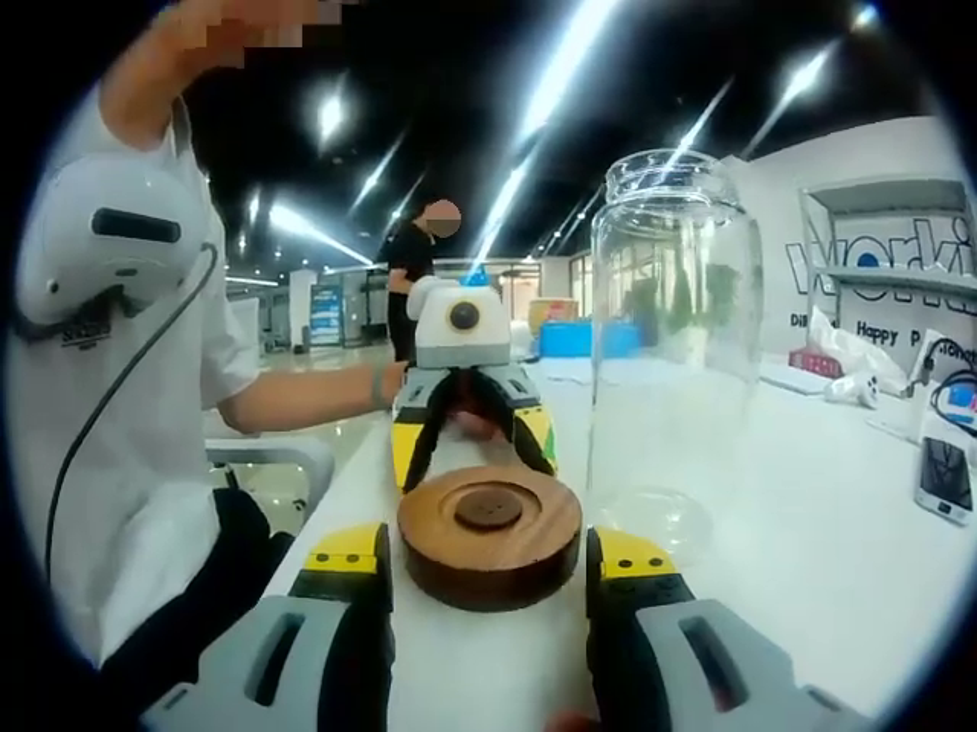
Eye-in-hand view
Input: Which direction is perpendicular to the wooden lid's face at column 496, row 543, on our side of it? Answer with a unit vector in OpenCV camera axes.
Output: (-0.01, -0.97, -0.23)
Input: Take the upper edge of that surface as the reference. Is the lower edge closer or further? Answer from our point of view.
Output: closer
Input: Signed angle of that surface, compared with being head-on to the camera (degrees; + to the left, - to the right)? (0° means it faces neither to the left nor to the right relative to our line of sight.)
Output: 1
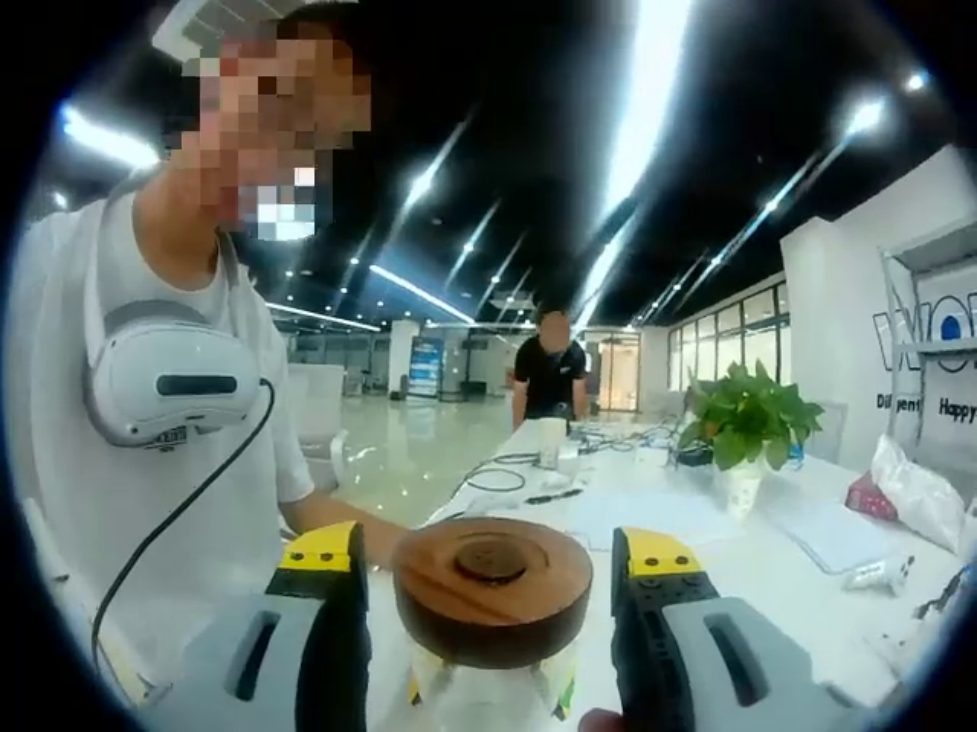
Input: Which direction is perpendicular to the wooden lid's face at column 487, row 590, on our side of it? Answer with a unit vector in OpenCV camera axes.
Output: (0.00, -1.00, -0.09)
